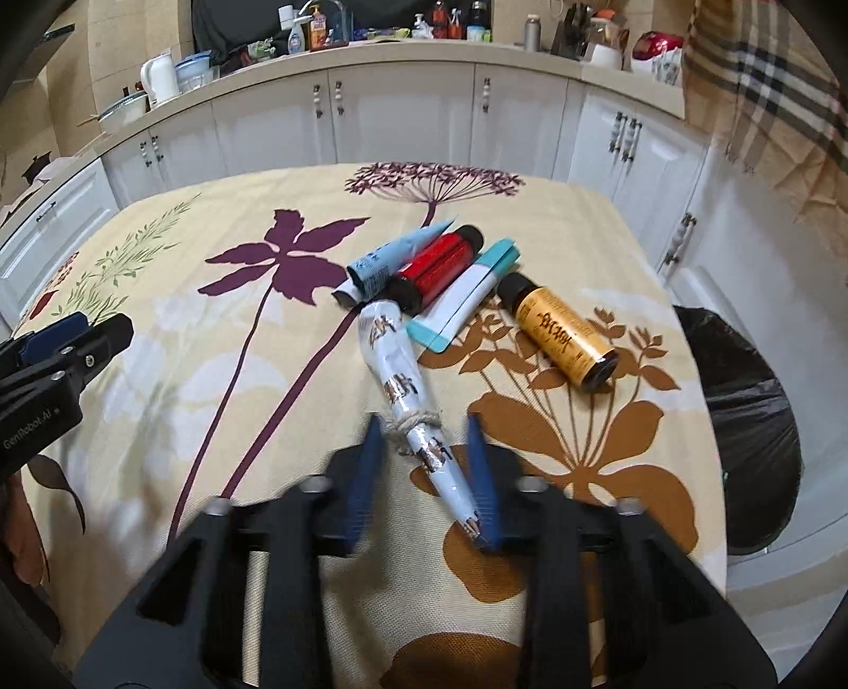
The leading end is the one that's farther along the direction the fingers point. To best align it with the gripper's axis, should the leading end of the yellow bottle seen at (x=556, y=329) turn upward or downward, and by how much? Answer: Turn it 30 degrees downward
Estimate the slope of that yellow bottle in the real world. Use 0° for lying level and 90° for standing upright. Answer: 5 degrees
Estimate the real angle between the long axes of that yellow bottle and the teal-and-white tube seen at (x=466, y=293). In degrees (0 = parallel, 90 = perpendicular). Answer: 65 degrees
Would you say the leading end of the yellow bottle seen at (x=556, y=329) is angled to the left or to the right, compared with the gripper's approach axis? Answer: To the left
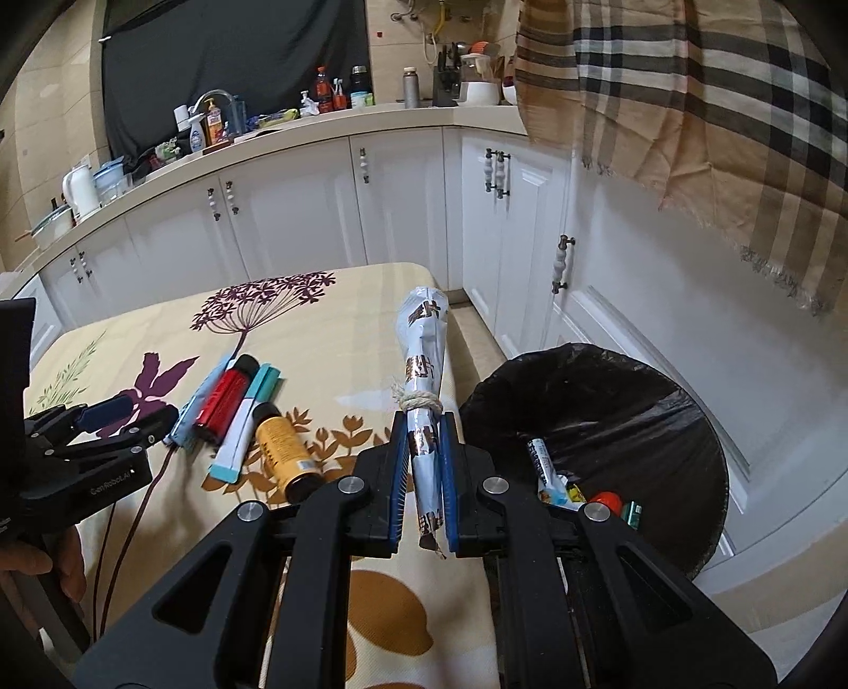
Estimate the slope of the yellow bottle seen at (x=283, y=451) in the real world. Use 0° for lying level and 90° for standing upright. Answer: 5 degrees
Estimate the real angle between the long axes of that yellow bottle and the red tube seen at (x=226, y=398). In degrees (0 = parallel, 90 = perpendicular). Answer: 49 degrees
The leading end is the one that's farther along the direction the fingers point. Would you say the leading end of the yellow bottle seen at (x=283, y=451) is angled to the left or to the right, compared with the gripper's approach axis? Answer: To the left
